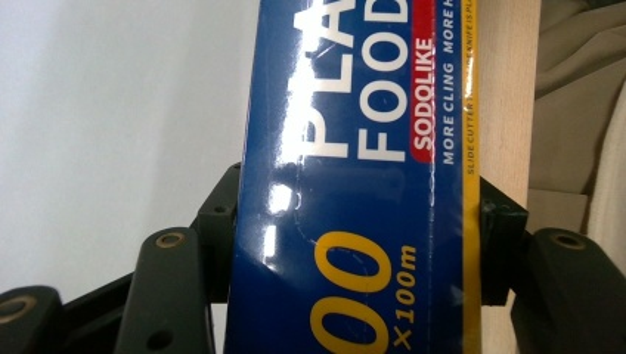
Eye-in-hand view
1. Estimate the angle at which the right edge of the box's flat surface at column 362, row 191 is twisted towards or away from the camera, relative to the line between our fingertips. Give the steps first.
Normal (right, down, forward): (-0.09, -0.18, -0.98)
Line between the fingertips: (1.00, 0.00, 0.00)
Result: Towards the camera by 5 degrees.
